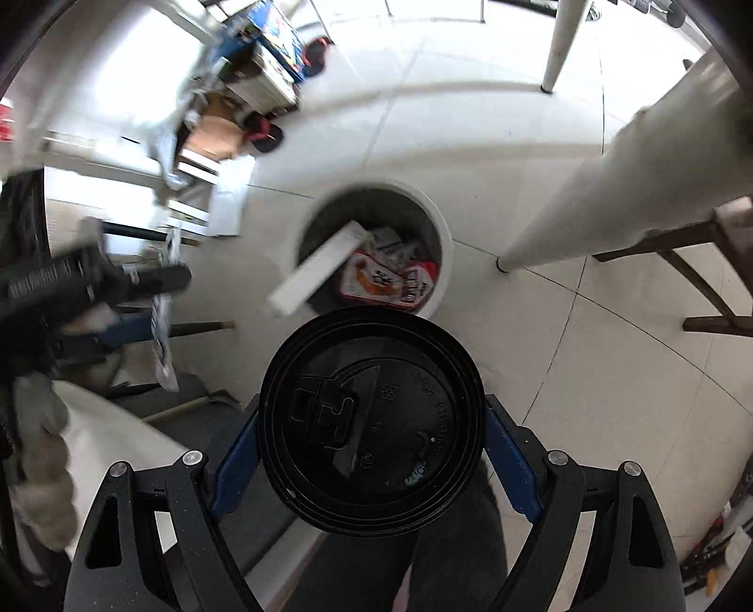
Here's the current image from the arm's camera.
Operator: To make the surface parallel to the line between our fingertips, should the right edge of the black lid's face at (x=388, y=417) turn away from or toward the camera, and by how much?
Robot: Turn it away from the camera by 2 degrees.
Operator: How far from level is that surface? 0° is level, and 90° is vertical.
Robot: 24 degrees.
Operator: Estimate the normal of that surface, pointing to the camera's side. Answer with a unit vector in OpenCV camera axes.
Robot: x=-0.02, y=-0.37, z=-0.93
